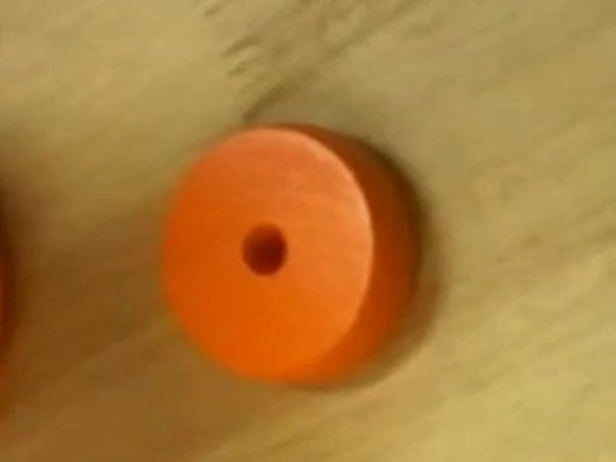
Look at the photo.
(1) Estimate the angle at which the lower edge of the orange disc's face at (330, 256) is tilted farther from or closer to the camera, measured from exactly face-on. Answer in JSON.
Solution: {"direction": "closer", "degrees": 4}
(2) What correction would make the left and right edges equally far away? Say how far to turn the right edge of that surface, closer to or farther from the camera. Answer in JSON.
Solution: {"turn": "farther", "degrees": 34}
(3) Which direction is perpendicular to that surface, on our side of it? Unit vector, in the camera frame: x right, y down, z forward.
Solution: (-0.58, -0.07, -0.81)
